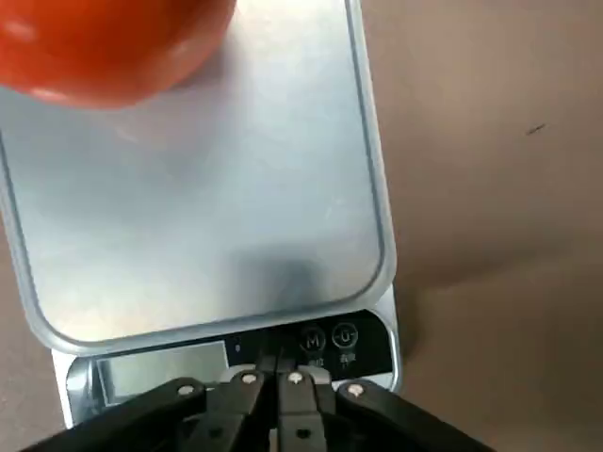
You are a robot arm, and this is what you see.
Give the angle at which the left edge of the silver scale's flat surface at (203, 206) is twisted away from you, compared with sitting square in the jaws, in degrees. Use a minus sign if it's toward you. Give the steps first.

Normal (right, down, forward): (0.06, 0.04, -1.00)
Line between the fingertips: (1.00, 0.00, -0.02)
Result: -5

